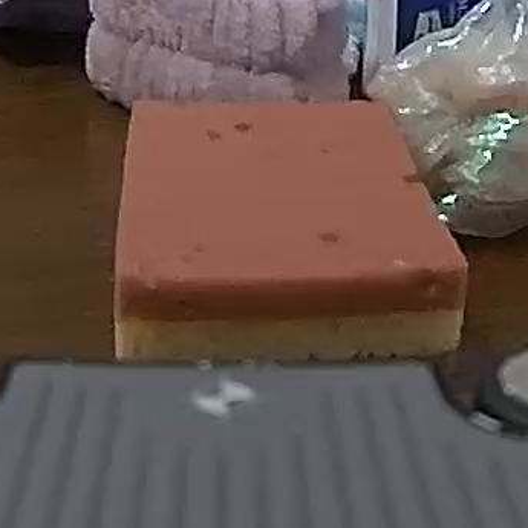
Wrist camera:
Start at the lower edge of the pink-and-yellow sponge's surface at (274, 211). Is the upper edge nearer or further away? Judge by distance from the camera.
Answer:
further away
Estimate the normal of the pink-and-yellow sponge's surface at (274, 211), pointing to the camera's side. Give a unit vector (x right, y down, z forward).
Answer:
x=0.03, y=-0.87, z=-0.49
